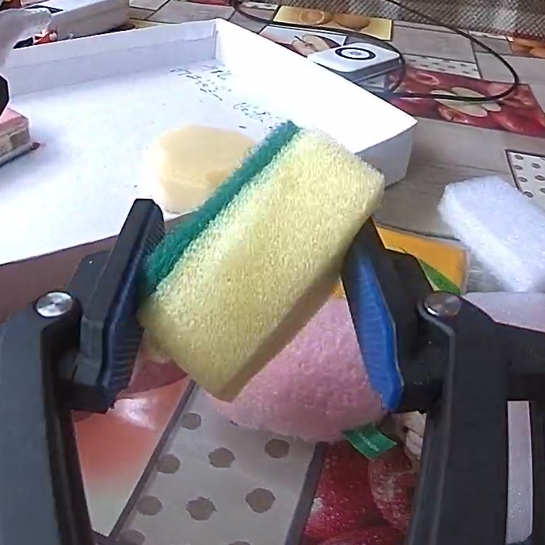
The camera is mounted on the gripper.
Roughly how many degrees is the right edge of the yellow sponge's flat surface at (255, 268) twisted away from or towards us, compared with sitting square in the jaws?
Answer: towards us by 2°
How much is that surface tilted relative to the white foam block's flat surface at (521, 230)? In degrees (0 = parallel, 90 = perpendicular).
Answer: 34°
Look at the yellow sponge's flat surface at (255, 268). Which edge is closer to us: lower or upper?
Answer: the lower edge
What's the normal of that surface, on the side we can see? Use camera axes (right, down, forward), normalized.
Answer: (0.02, -0.17, -0.99)
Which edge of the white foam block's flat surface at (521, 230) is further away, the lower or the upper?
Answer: the upper edge
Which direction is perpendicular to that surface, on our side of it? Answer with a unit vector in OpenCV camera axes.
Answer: (0.05, -0.69, -0.72)
